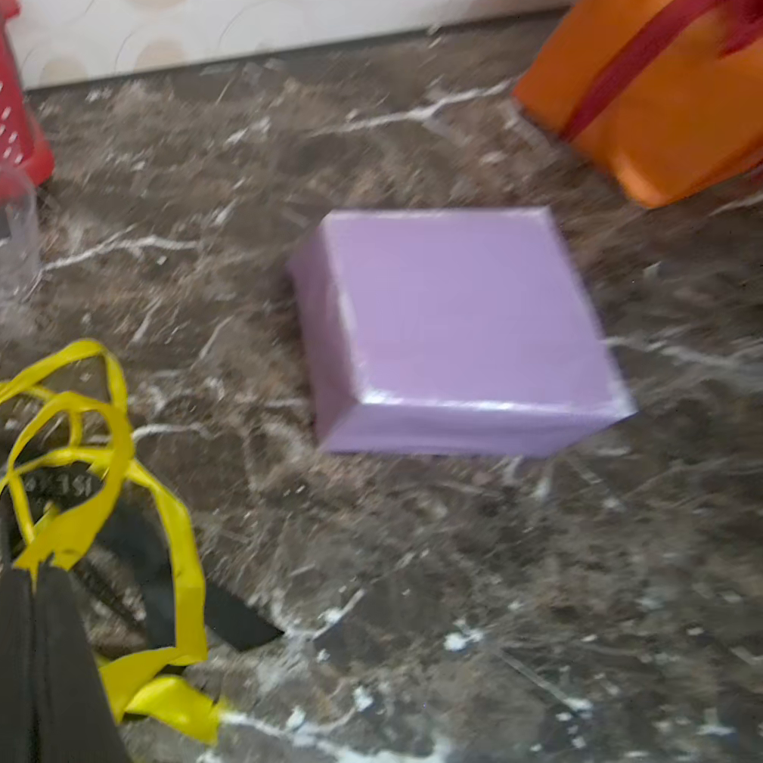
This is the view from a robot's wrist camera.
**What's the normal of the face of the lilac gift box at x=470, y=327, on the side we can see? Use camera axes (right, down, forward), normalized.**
[0.35, -0.39, -0.85]

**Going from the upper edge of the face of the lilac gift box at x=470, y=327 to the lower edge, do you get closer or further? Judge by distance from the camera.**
Closer.

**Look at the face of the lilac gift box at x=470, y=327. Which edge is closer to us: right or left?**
Left.

